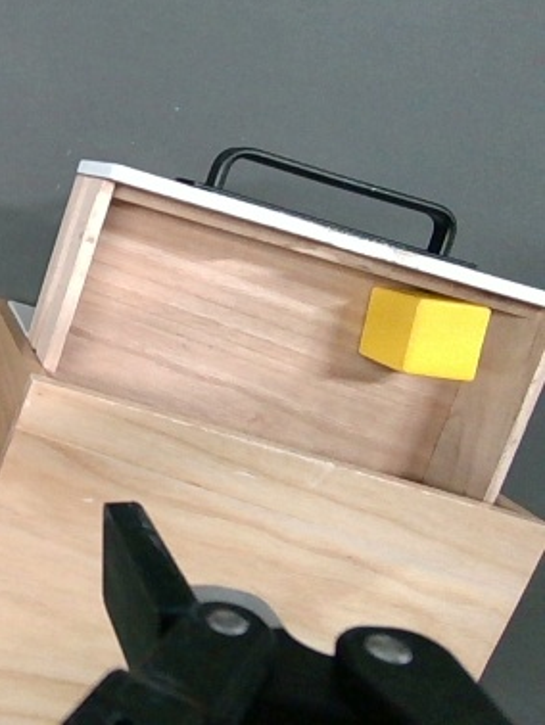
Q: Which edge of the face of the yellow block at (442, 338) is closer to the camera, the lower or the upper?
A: the upper edge
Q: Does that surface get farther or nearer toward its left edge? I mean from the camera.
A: nearer
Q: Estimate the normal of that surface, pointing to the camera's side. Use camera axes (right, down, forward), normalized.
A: (0.35, 0.31, -0.88)
